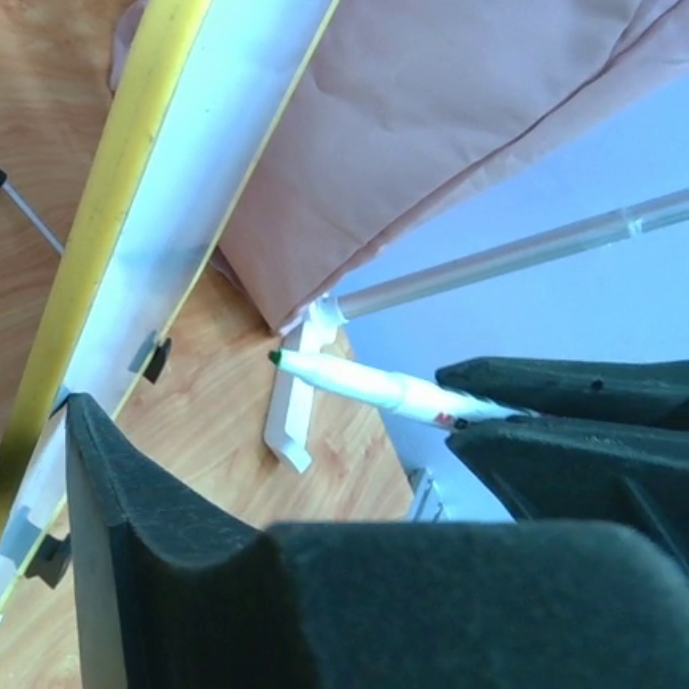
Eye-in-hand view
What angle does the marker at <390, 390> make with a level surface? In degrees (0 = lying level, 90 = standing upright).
37 deg
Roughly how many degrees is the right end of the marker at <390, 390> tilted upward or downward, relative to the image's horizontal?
downward by 14 deg
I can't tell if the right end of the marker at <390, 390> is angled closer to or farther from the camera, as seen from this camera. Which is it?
farther from the camera
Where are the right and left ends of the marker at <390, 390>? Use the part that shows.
<534, 427> and <268, 359>
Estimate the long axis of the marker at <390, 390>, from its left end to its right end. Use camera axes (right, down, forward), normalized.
[0.88, 0.24, 0.41]
